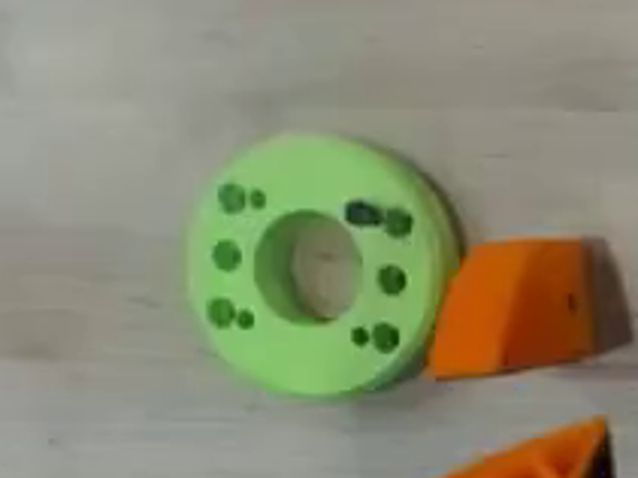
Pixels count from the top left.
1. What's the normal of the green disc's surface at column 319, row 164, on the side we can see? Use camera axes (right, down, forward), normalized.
x=-0.49, y=-0.04, z=-0.87
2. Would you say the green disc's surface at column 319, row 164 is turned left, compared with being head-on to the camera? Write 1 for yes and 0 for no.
1
